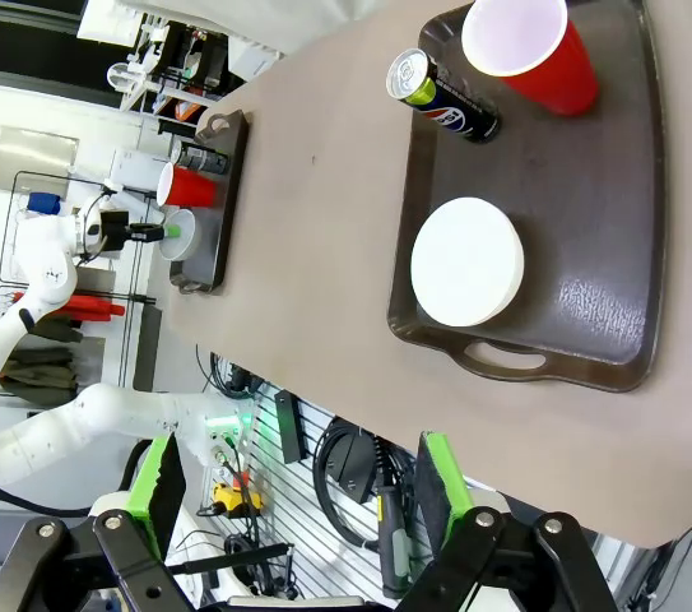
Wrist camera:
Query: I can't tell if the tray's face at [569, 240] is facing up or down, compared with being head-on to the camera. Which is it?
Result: up
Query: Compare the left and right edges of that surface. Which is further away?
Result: the left edge
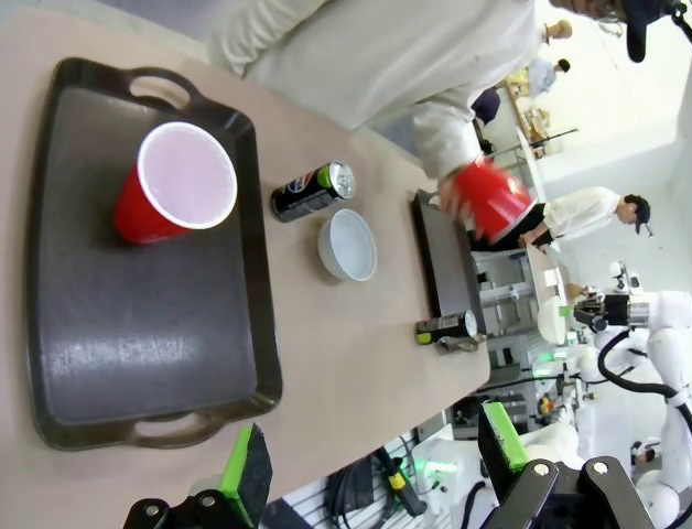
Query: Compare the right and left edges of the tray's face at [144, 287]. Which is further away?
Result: the right edge
